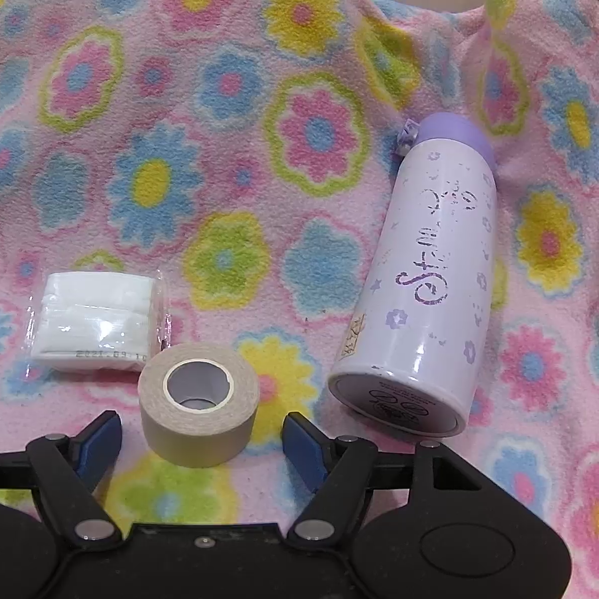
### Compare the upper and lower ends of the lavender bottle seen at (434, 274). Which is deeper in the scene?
upper

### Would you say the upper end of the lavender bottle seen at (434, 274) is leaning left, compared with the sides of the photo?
no

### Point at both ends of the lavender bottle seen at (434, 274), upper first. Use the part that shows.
(451, 111) and (389, 433)

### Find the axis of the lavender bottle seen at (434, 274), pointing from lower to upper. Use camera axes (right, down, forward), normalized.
[0.36, -0.82, 0.44]

